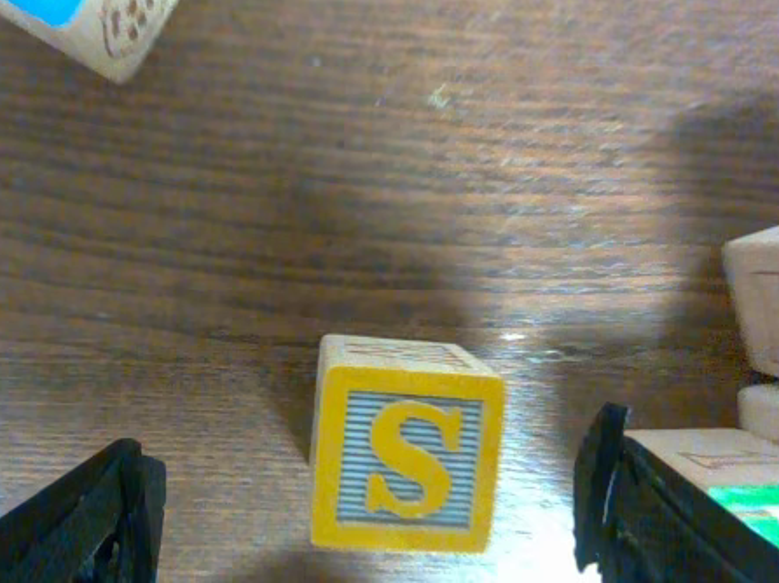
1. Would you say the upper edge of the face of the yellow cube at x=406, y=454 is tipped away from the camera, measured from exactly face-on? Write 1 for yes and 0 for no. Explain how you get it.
Normal (right, down, forward): x=0.14, y=0.09, z=-0.99
Result: 0
